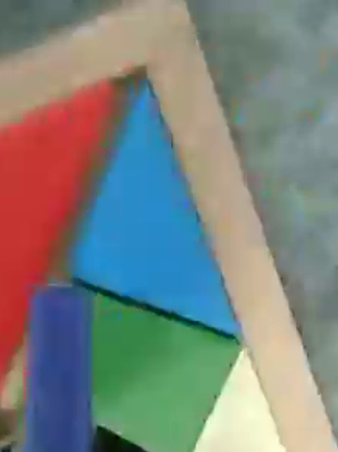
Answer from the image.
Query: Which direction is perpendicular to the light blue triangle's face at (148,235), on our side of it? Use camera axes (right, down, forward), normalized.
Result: (0.07, 0.21, -0.97)
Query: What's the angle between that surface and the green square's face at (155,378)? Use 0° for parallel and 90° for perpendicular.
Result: 1°
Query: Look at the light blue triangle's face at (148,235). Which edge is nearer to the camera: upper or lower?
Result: Upper
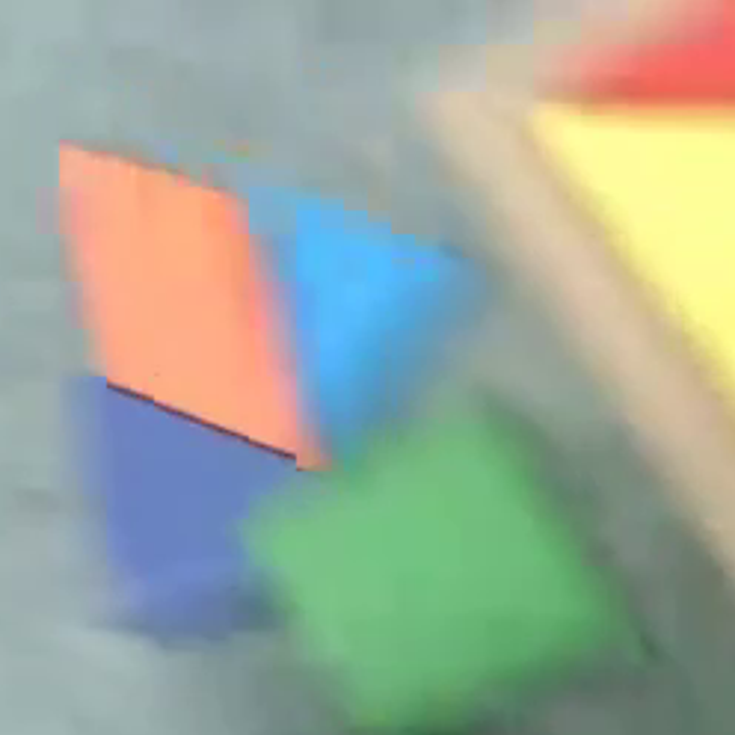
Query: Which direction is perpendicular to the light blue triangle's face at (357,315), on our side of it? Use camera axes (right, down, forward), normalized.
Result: (-0.21, -0.44, -0.87)
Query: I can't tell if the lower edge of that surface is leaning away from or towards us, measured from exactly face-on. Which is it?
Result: Towards
